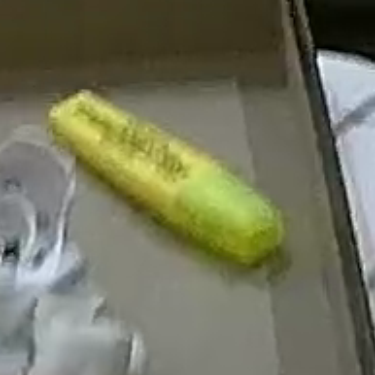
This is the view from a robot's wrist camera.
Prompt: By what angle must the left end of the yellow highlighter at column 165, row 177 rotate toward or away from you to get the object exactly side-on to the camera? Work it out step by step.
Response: Ends: left column 55, row 102; right column 276, row 251
Axis, right to left (right, down, forward): [-0.65, -0.44, 0.62]
Result: Turn it 40 deg toward me.

